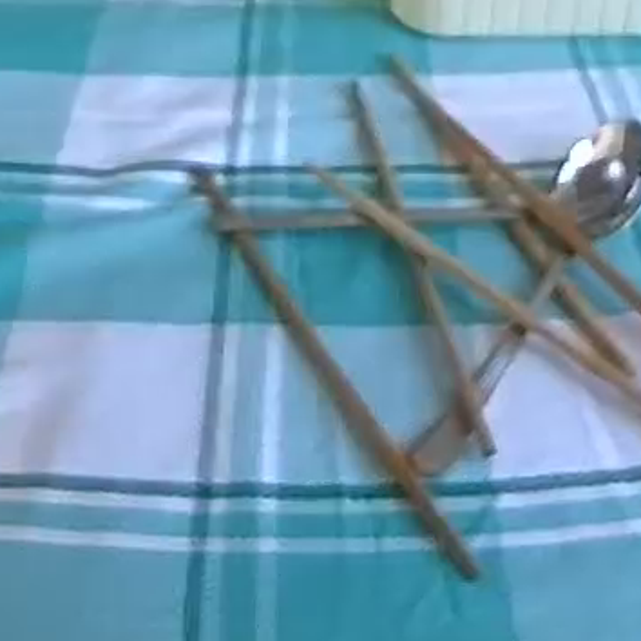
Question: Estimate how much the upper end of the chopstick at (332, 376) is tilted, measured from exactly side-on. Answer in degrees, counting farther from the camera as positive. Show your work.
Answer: Ends: upper (195, 167); lower (476, 577)
Axis, lower to upper (right, down, forward): [-0.45, -0.66, 0.60]
Result: 36

